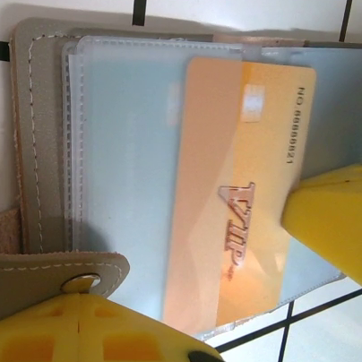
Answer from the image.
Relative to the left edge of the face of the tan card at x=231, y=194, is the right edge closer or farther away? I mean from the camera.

Farther away

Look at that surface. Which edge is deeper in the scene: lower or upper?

The lower edge

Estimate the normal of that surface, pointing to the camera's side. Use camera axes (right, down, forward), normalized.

x=0.67, y=0.21, z=-0.72

